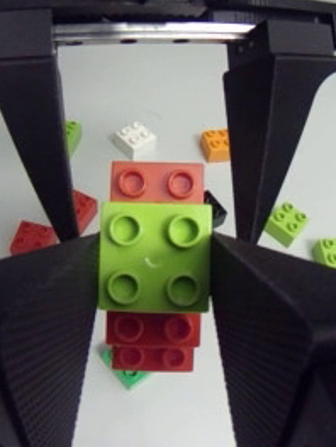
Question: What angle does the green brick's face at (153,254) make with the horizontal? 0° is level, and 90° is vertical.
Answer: 36°

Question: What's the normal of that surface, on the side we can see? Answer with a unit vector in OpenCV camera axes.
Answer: (0.02, 0.01, -1.00)

